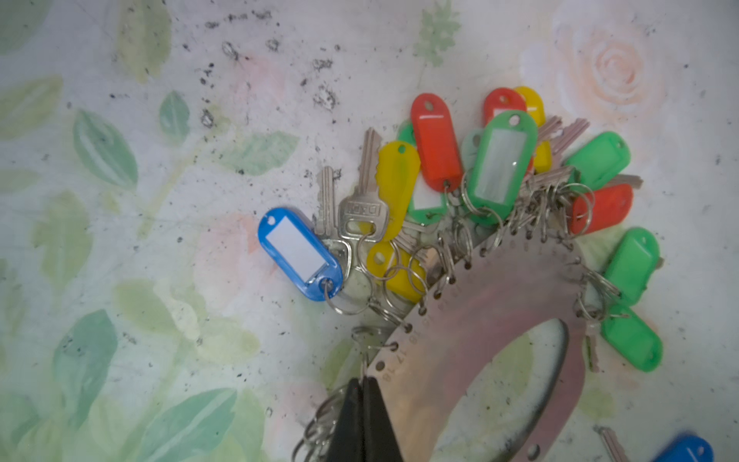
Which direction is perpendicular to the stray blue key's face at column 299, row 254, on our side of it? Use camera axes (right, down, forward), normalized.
(0.15, -0.05, -0.99)

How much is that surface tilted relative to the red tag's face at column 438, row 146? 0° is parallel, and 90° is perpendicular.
3°

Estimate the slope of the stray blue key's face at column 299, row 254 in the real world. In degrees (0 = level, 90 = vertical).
1°

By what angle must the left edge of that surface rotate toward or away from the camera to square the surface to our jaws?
turn it 6° away from the camera

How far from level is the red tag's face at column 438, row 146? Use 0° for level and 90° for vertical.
4°

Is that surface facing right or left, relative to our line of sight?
right

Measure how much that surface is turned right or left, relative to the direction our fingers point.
6° right

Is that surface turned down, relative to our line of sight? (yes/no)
no

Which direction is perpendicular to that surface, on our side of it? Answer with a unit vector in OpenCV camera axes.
(0.13, -0.10, -0.99)

